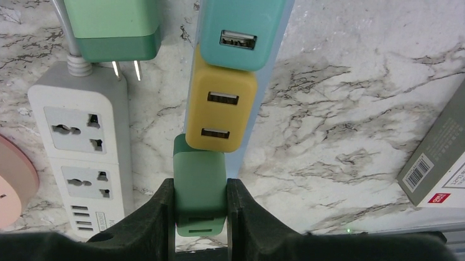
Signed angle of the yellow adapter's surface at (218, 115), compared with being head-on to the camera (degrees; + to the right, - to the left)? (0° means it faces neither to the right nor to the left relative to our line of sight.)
0
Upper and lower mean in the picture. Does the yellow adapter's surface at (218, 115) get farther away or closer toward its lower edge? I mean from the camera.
farther away
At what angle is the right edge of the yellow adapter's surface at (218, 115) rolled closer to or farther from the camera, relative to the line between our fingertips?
closer by 1 deg
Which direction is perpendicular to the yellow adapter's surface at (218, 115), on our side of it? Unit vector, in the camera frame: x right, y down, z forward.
x=0.04, y=0.59, z=-0.80
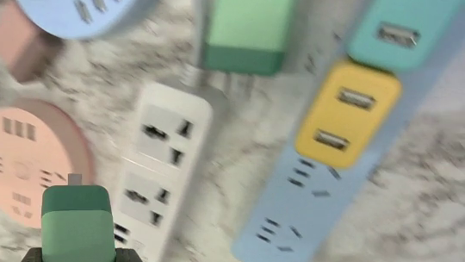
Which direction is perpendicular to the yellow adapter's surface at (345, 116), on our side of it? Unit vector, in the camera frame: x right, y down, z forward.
x=-0.24, y=0.21, z=-0.95
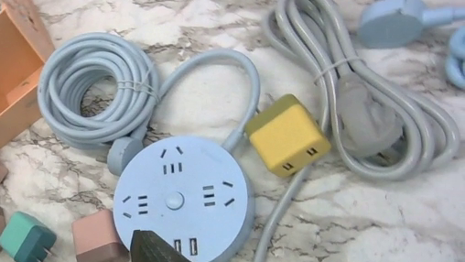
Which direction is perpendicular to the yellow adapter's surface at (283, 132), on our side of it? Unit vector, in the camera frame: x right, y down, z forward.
x=-0.47, y=-0.31, z=-0.83
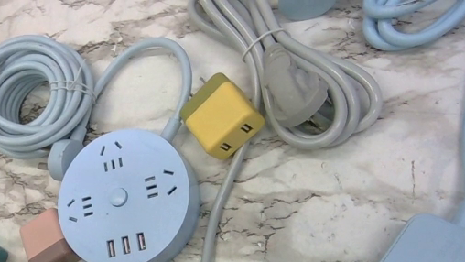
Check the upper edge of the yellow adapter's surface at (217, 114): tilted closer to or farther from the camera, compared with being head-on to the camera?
farther
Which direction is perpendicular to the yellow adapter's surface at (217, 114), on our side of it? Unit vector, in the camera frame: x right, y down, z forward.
x=-0.44, y=-0.29, z=-0.85
